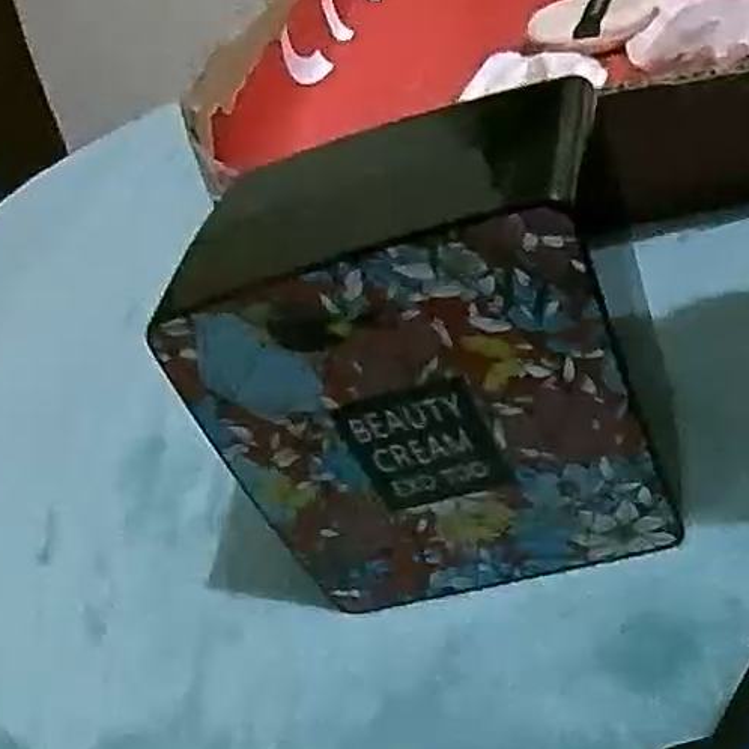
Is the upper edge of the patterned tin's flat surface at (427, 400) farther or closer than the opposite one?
closer
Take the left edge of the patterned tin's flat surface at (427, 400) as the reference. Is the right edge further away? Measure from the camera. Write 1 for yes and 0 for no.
0
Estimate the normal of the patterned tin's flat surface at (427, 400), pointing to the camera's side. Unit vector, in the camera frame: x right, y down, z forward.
x=-0.19, y=0.64, z=-0.74
